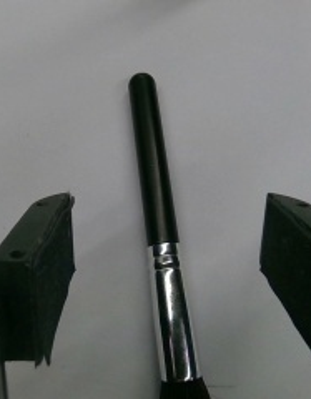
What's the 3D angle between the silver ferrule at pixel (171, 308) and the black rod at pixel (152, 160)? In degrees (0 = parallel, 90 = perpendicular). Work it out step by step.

Ends: lower (180, 380); upper (163, 244)
Axis, upper to lower (right, down, forward): [0.12, 0.96, -0.26]
Other ends: upper (139, 73); lower (164, 243)
Other axis, lower to upper: [-0.14, -0.95, 0.27]
Result: 1°

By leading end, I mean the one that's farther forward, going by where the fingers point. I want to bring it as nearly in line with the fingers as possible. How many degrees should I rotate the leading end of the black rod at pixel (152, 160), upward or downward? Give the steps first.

Ends: upper (139, 73); lower (164, 243)
Axis, lower to upper (right, down, forward): [-0.14, -0.95, 0.27]
Fingers: [-0.07, -0.30, 0.95]
Result: Turn it down by 56°

